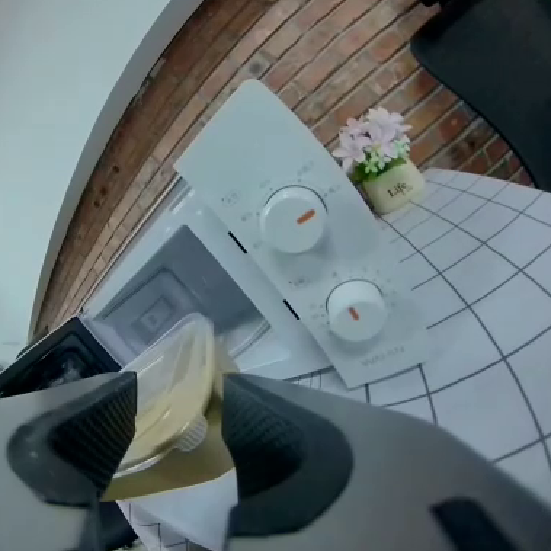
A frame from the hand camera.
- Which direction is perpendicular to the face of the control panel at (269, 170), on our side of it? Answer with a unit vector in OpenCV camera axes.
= (-0.11, 0.45, -0.88)
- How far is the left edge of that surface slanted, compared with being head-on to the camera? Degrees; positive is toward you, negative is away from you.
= -6
